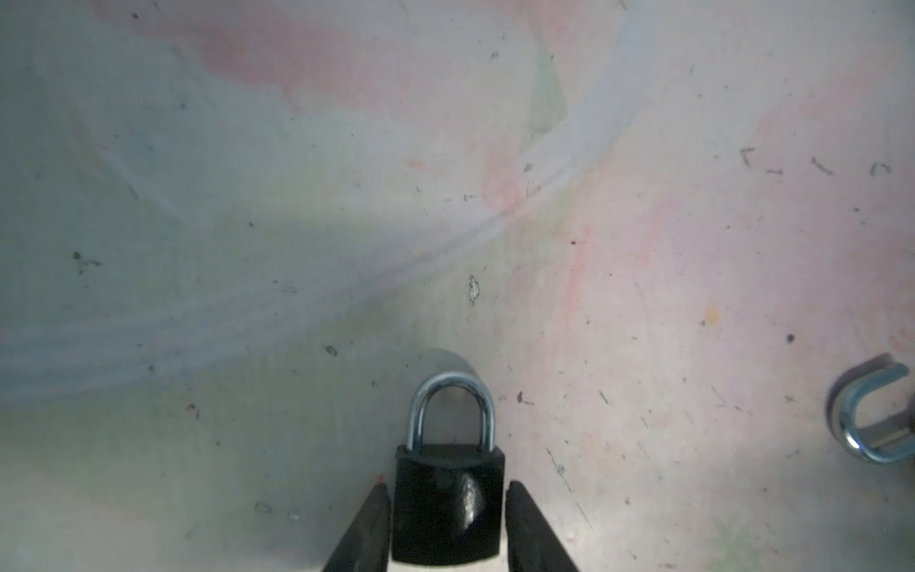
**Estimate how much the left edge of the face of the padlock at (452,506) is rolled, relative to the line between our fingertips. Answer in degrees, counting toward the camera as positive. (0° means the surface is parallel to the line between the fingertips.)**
8

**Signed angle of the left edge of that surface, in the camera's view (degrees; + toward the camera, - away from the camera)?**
11

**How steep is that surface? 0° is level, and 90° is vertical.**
3 degrees

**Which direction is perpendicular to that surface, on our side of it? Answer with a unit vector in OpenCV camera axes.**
[0.19, -0.10, -0.98]

